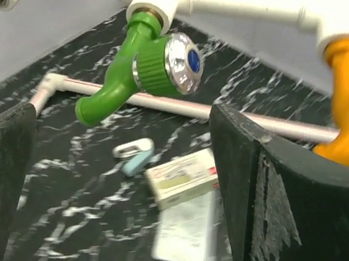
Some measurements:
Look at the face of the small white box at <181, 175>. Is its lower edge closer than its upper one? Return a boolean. true
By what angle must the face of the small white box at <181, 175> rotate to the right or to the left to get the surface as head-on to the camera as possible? turn it 6° left
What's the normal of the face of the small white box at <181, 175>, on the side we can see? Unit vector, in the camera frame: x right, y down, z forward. (0.07, -0.60, -0.80)
